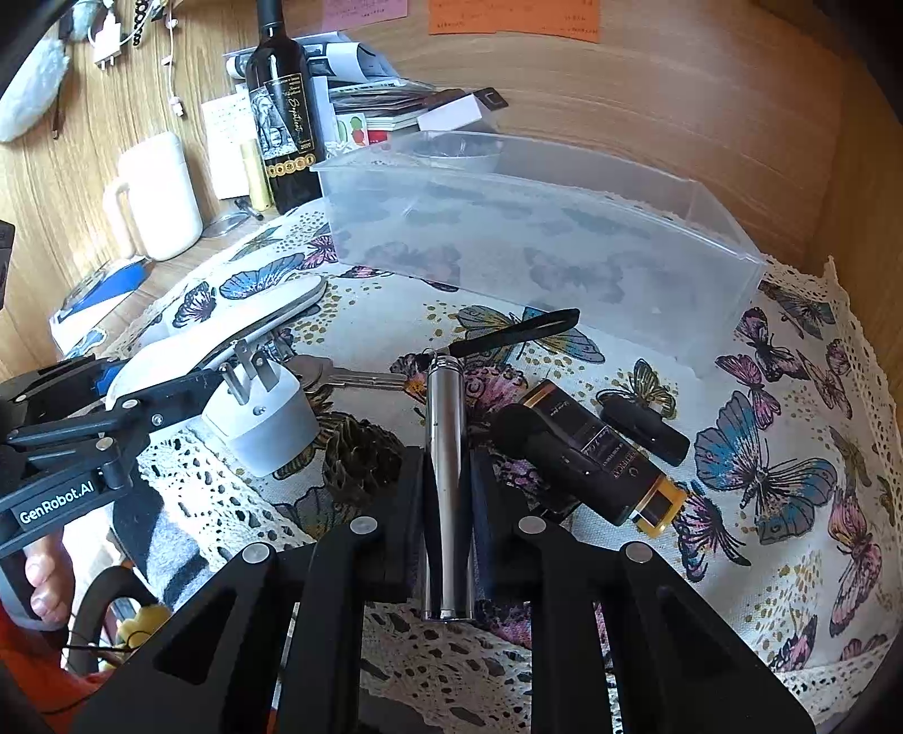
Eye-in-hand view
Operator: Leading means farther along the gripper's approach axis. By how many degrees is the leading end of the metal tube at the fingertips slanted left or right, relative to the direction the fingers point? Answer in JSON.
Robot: {"direction": "left", "degrees": 2}
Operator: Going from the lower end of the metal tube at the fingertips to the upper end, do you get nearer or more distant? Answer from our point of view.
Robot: More distant
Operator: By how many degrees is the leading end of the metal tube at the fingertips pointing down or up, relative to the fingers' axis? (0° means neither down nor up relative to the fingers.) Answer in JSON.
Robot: {"direction": "up", "degrees": 31}
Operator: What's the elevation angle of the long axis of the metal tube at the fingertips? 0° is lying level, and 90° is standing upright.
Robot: 1°
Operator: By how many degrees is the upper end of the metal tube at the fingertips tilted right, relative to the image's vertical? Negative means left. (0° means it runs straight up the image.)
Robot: -2
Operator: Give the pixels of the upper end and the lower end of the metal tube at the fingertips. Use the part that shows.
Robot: (442,354) and (452,621)
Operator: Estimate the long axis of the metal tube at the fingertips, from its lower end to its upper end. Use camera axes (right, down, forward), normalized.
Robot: x=-0.04, y=-0.70, z=0.71
